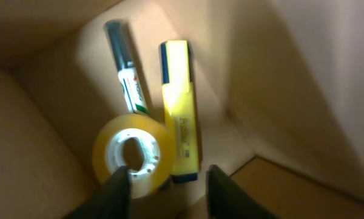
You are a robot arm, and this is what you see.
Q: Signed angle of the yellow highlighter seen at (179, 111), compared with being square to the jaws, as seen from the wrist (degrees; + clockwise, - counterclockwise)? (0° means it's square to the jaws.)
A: -9
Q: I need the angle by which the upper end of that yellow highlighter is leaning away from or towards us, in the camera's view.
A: 7 degrees towards
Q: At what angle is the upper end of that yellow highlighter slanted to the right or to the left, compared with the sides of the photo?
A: 8 degrees left
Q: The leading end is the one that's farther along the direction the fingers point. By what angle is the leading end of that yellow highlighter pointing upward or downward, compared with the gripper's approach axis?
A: 70 degrees up
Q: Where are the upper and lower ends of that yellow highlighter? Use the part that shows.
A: (169, 40) and (189, 182)
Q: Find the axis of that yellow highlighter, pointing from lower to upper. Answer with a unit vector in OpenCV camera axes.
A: (-0.14, -0.99, -0.09)
